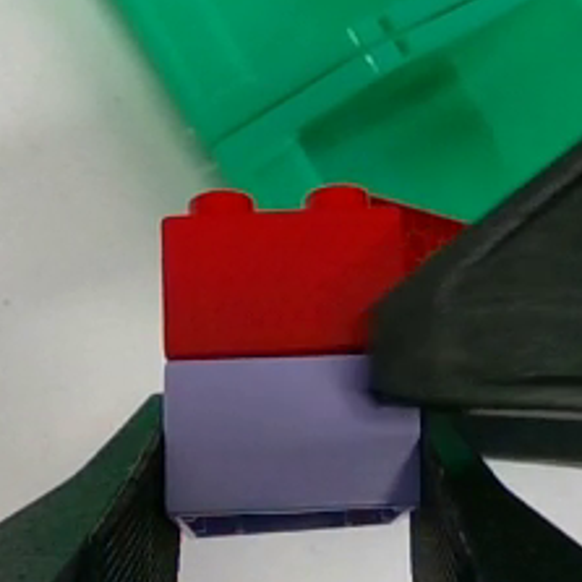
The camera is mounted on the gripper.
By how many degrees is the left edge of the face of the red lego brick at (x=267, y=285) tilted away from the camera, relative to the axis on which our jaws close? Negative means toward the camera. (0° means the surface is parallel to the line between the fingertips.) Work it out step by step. Normal (right, down, forward): (0.00, -0.21, -0.98)
Line between the fingertips: (1.00, 0.01, -0.06)
Result: -3
